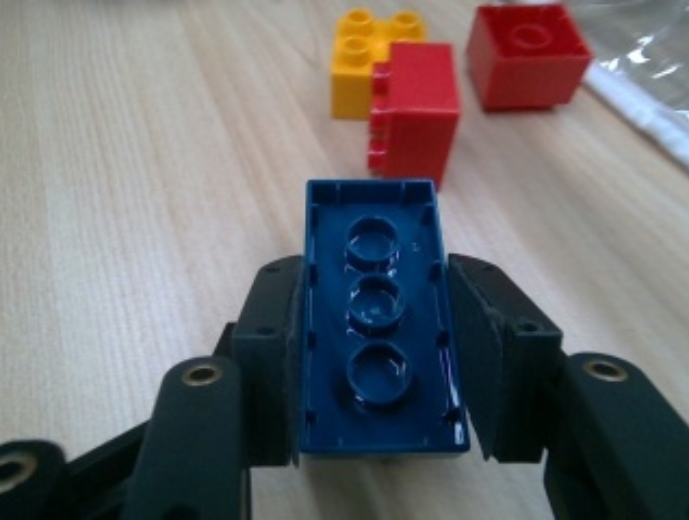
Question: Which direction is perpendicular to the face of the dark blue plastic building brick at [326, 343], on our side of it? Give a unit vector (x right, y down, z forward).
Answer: [-0.01, -0.49, -0.87]

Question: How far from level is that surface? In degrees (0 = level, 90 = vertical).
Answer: 3°

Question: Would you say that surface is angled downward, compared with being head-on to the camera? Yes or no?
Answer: no

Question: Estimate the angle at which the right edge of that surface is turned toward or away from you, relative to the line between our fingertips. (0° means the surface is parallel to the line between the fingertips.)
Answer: 2° toward me

